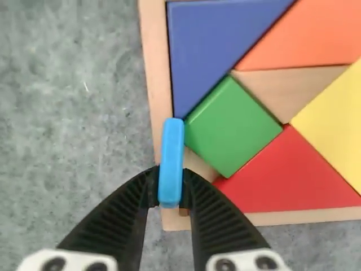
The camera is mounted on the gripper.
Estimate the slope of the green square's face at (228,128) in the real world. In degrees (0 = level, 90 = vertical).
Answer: 1°
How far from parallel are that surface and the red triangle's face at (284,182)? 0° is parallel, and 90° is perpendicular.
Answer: 1°
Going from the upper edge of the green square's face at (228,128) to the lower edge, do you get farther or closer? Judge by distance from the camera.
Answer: farther
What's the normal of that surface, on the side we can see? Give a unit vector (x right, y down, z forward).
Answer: x=0.02, y=0.38, z=-0.92
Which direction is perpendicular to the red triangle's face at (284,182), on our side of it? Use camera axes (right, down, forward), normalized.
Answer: x=0.03, y=0.39, z=-0.92
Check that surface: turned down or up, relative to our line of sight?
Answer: down
